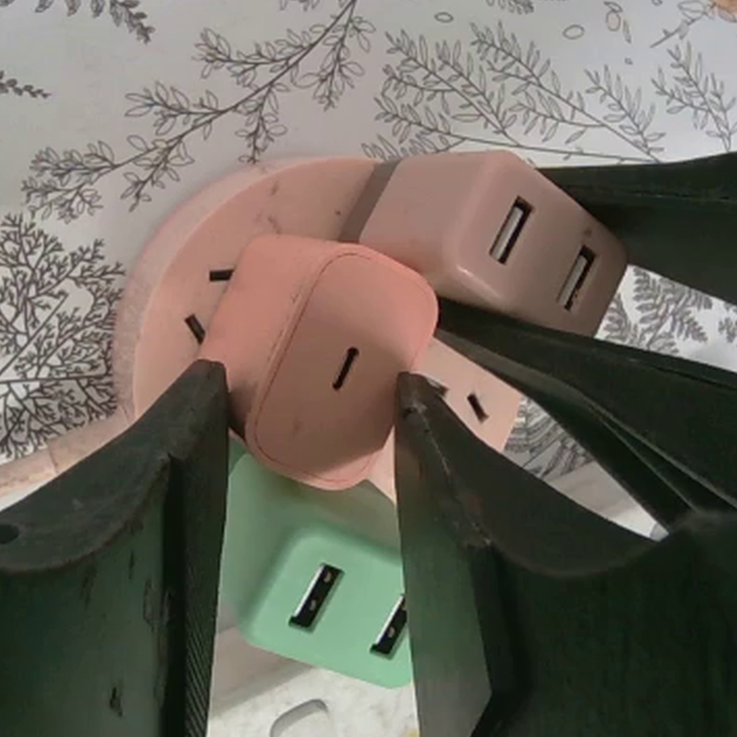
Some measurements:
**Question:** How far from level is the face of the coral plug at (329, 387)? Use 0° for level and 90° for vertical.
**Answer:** 6°

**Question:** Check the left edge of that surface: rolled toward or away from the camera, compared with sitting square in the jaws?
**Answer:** toward

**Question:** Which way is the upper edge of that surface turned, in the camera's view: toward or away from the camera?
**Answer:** toward

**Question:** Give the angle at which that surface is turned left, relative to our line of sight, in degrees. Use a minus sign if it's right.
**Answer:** -22

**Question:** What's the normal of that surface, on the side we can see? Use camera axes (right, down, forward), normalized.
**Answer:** x=0.40, y=0.21, z=-0.89

